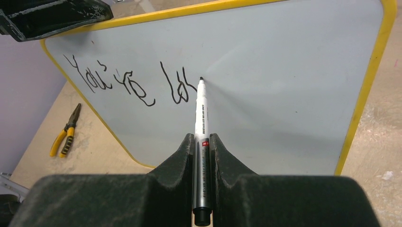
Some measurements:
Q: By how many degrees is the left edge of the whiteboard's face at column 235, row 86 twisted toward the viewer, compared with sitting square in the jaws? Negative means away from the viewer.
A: -20
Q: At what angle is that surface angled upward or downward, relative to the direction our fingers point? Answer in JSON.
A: {"direction": "down", "degrees": 1}
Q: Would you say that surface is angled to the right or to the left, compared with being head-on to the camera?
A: left
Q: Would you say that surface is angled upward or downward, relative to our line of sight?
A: down
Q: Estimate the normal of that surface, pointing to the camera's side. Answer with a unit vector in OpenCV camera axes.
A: (-0.35, 0.68, -0.64)
